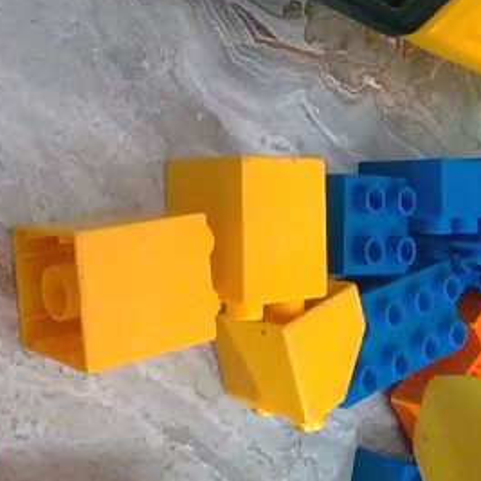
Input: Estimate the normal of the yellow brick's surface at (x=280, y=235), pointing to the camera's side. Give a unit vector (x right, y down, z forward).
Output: [0.69, 0.05, -0.72]
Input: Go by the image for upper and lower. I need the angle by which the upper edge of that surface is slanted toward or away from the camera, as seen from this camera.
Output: toward the camera by 3°
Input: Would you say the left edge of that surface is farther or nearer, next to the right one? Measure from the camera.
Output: nearer
